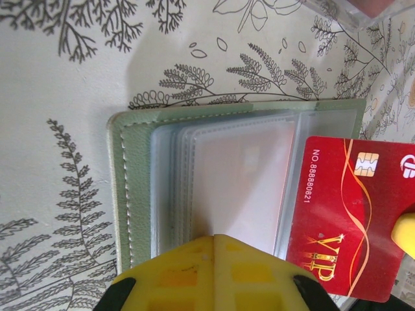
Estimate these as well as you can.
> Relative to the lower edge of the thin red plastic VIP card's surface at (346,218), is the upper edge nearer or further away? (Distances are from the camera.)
Nearer.
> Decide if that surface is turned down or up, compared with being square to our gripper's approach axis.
Up.
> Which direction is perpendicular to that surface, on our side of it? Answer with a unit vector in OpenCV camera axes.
x=-0.19, y=0.26, z=-0.95
